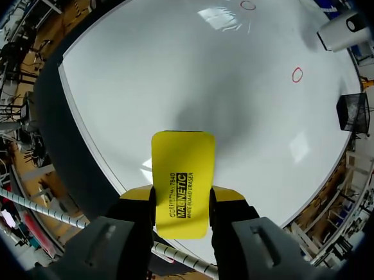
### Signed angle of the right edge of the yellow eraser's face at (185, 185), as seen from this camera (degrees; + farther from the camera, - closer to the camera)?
1

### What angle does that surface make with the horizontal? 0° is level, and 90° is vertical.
4 degrees

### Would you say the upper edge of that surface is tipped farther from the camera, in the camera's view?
No

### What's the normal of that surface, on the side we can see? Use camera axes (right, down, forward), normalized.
x=0.02, y=0.09, z=-1.00

